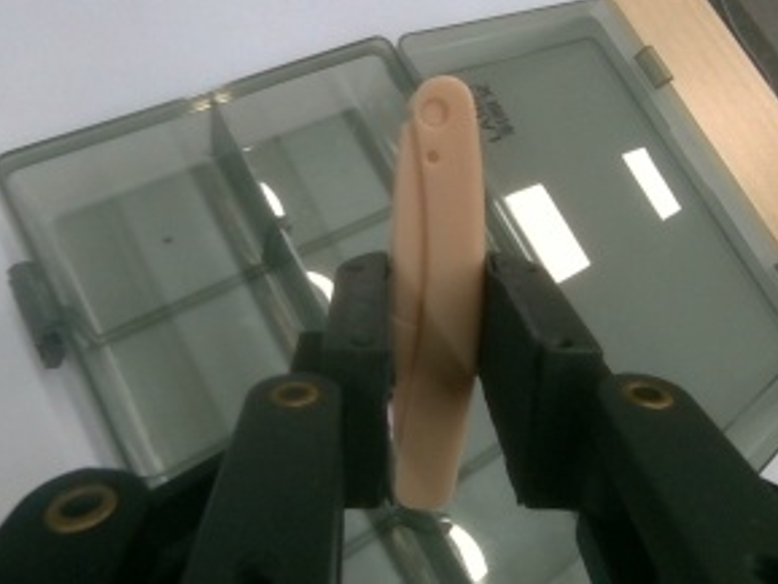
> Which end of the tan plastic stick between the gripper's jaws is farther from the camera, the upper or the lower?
the lower end
